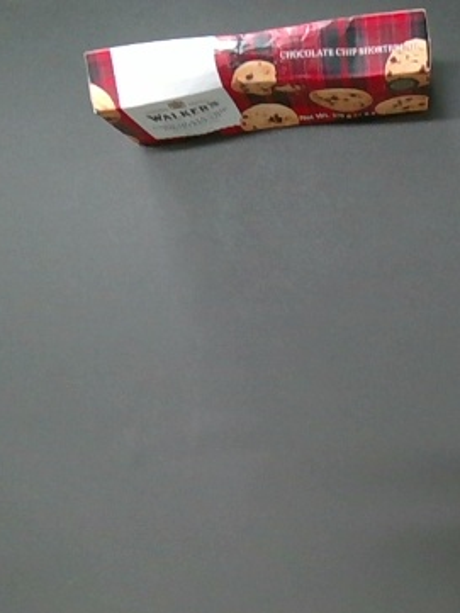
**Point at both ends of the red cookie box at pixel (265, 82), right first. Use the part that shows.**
(431, 61) and (92, 104)

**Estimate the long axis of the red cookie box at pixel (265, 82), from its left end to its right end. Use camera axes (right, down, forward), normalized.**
x=0.97, y=-0.13, z=-0.22

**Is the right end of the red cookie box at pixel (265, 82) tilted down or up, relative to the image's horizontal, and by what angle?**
7 degrees up

